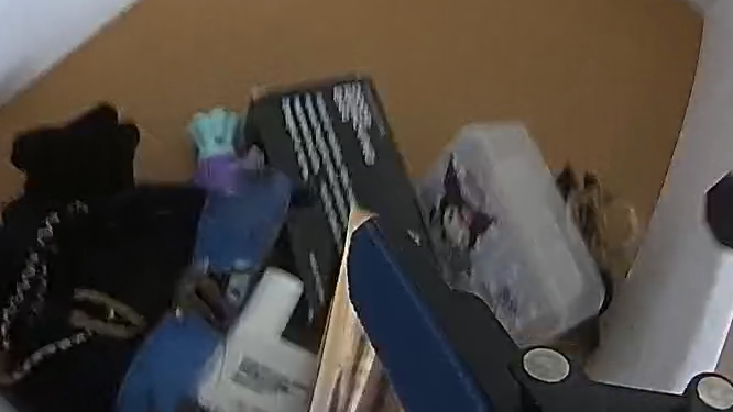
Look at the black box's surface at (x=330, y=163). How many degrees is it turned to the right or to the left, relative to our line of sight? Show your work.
Normal (right, down, forward): (0.35, -0.42, -0.84)
Result: 20° right
